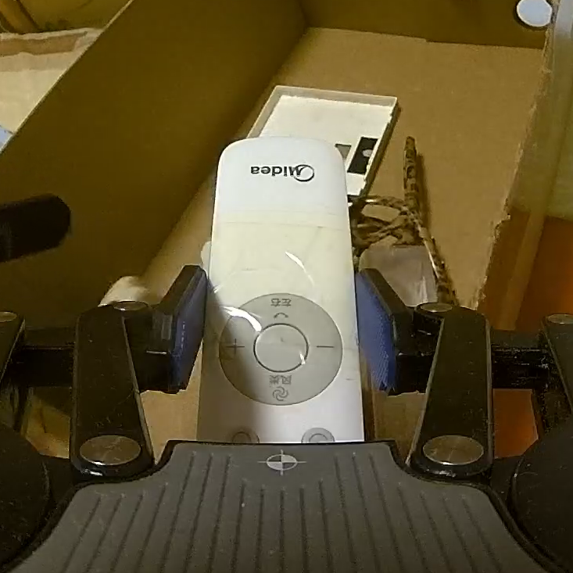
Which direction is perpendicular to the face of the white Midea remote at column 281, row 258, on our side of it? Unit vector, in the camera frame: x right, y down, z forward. [0.00, -0.49, -0.87]
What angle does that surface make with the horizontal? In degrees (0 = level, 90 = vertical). 17 degrees
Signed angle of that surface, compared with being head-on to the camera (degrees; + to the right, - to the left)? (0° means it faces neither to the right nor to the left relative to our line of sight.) -1
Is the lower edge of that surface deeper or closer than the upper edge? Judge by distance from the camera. closer
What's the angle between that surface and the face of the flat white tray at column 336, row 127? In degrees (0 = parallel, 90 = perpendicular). 17 degrees
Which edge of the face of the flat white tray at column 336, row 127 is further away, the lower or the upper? upper
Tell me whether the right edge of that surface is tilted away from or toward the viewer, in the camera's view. toward
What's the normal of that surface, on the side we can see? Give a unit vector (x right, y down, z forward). [-0.29, -0.47, -0.83]
